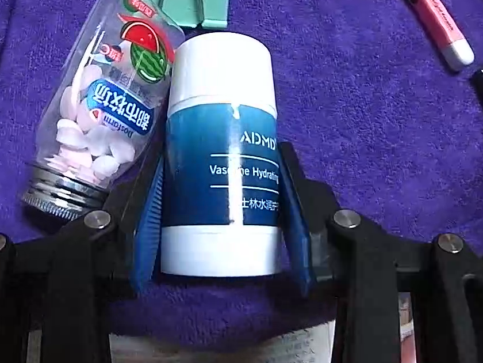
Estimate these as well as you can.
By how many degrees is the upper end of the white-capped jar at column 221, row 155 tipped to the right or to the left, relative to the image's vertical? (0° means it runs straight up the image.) 3 degrees to the right.
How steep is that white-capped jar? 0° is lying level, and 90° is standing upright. 3 degrees.
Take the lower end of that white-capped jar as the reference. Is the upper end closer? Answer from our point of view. No.
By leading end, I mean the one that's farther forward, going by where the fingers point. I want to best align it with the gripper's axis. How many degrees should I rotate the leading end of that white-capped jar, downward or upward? Turn it 47 degrees downward.
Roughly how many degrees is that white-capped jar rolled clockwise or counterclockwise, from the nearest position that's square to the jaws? 4 degrees clockwise.
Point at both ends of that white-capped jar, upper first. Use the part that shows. column 227, row 32 and column 215, row 276
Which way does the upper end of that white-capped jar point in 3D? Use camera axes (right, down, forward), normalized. (0.03, -0.99, 0.15)
